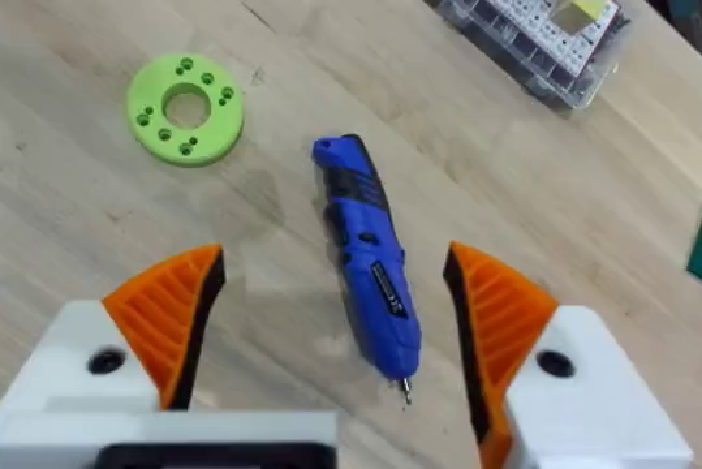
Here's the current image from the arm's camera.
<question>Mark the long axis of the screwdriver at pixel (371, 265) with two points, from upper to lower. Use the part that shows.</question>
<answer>(337, 134) and (408, 404)</answer>
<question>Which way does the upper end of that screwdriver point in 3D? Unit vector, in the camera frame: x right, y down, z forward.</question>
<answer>[-0.24, -0.95, 0.19]</answer>
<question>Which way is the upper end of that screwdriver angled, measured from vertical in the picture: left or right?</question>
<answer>Left</answer>
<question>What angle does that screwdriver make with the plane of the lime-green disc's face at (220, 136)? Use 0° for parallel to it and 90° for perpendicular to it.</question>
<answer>11 degrees</answer>
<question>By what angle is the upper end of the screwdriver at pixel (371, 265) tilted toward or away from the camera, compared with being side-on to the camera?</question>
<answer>Away from the camera by 7 degrees</answer>
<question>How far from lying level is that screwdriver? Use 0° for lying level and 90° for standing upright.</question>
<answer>11 degrees</answer>
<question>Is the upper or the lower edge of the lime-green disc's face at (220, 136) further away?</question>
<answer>The upper edge</answer>
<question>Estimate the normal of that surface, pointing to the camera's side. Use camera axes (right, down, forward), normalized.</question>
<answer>[0.31, -0.07, -0.95]</answer>
